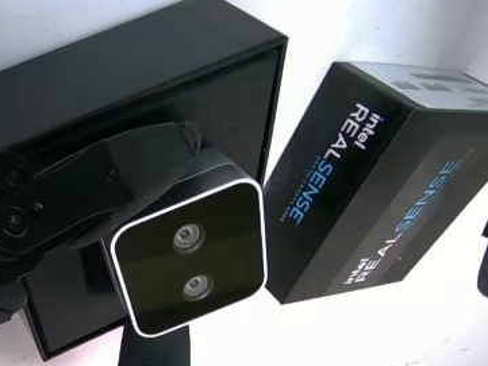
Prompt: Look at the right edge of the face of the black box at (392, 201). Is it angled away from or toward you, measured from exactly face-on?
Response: away from me

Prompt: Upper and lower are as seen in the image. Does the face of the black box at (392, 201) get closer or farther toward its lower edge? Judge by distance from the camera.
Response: farther

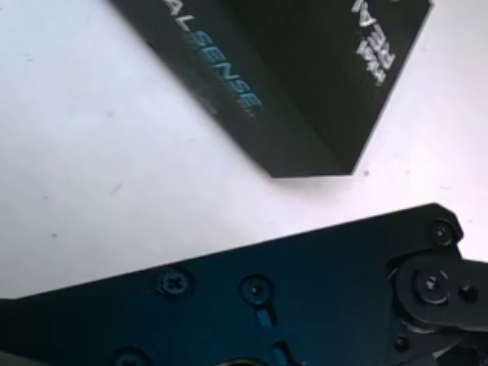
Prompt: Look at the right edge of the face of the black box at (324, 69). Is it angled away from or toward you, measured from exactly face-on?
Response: away from me

